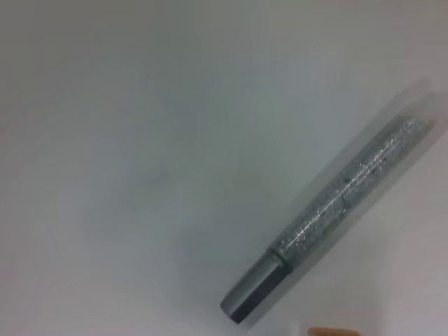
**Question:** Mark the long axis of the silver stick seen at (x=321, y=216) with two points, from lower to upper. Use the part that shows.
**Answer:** (x=227, y=315) and (x=421, y=113)

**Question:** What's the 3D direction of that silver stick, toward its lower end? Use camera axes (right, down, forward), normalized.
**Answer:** (-0.70, 0.71, -0.06)

